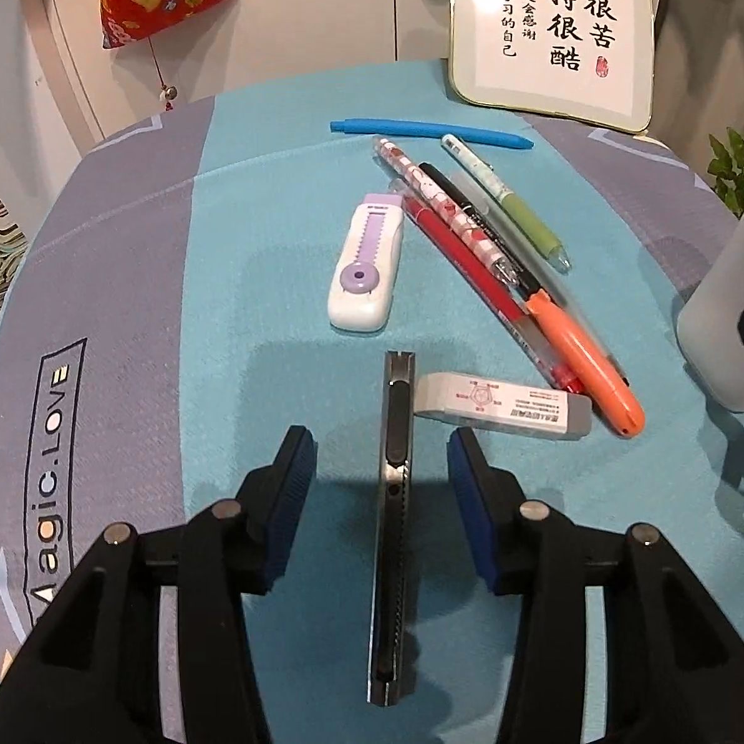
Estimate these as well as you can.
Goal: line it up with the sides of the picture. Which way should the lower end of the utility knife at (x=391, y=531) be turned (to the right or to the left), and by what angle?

turn it right by 3 deg

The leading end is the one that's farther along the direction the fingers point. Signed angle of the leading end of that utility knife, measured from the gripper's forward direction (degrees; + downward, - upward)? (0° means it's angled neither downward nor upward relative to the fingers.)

-45

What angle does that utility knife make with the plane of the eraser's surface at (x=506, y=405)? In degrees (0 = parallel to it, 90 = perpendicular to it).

0 deg

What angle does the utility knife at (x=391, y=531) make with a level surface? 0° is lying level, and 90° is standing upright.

2 deg

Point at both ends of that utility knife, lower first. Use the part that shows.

(x=381, y=706) and (x=400, y=351)

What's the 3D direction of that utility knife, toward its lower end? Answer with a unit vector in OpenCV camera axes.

x=-0.07, y=0.91, z=-0.42

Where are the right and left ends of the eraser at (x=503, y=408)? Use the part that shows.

(x=591, y=424) and (x=414, y=389)

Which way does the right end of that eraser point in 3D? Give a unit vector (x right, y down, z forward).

x=0.96, y=0.21, z=-0.20

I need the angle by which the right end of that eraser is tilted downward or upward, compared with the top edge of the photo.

down by 11 deg

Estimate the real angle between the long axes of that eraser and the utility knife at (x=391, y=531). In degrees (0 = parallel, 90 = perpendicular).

78 deg

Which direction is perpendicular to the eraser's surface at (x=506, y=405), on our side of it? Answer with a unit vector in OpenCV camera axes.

x=-0.09, y=-0.42, z=-0.90

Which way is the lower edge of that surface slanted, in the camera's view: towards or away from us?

towards

